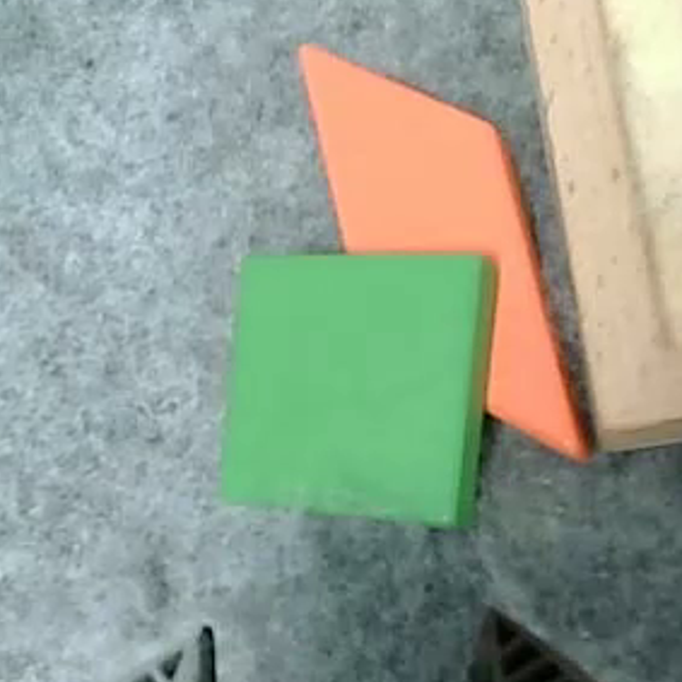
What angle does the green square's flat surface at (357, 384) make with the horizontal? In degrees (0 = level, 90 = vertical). 1°
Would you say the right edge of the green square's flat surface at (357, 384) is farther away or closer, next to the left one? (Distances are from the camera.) closer
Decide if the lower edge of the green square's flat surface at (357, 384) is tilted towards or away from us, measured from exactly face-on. towards
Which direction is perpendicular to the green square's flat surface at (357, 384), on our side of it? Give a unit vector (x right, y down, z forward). (-0.21, -0.32, -0.92)
